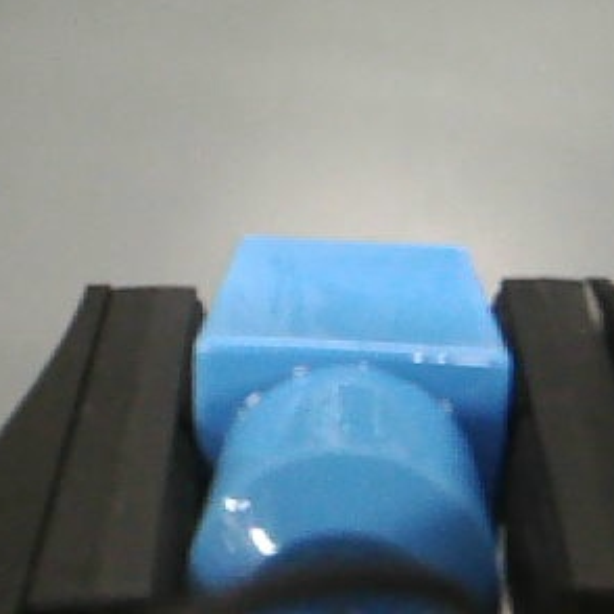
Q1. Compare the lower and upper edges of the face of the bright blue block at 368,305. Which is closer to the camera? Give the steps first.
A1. Normal (right, down, forward): (0.08, -0.96, -0.28)
Result: The lower edge.

